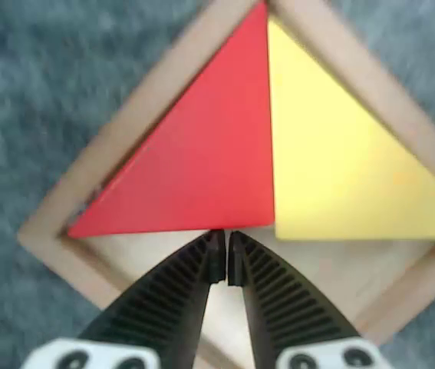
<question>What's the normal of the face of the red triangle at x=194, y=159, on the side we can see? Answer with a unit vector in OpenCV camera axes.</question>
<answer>[-0.08, 0.19, -0.98]</answer>
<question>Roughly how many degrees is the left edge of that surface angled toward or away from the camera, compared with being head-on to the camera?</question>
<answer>8 degrees away from the camera</answer>
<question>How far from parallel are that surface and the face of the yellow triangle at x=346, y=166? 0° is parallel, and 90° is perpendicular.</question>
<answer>2 degrees</answer>
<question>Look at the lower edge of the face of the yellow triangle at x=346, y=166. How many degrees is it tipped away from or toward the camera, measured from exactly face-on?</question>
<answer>8 degrees away from the camera</answer>
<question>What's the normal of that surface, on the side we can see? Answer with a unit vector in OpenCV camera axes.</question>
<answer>[-0.12, 0.19, -0.98]</answer>
